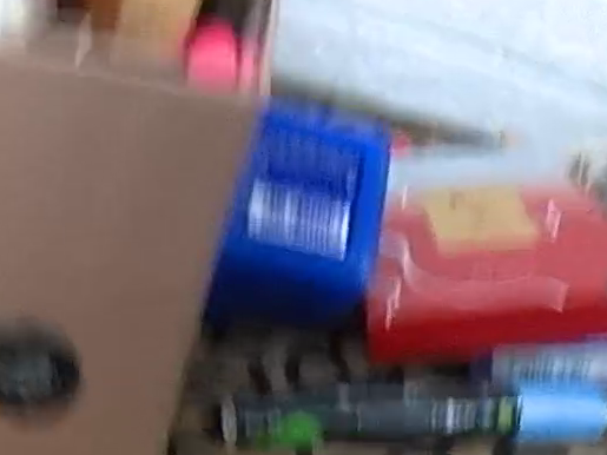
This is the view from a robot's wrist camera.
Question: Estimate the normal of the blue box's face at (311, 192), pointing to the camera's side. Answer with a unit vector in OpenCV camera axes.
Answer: [0.26, -0.42, -0.87]

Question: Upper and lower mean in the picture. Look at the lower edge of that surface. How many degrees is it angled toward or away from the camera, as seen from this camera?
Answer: toward by 28 deg

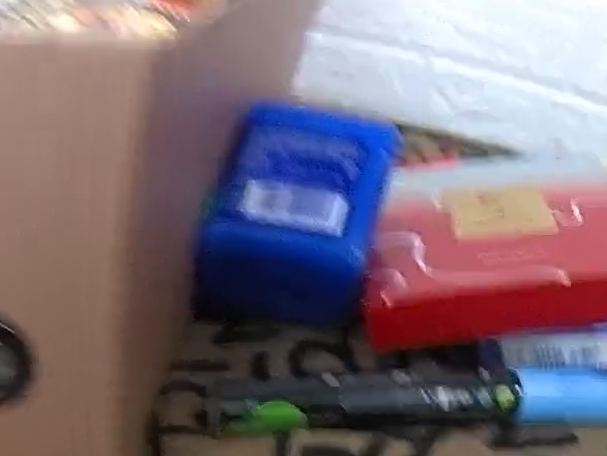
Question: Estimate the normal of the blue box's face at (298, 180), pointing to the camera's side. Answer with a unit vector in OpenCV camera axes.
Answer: [0.07, -0.49, -0.87]

